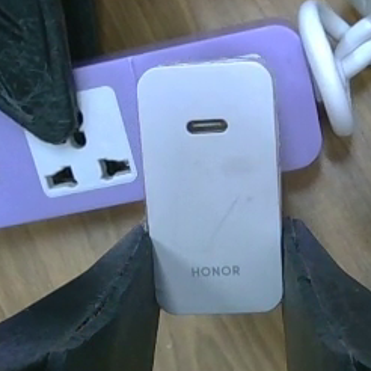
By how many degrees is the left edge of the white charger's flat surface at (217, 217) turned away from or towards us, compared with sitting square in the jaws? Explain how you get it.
Normal (right, down, forward): [-0.08, 0.22, -0.97]
Line between the fingertips: [0.99, -0.01, -0.10]
Result: towards by 1 deg
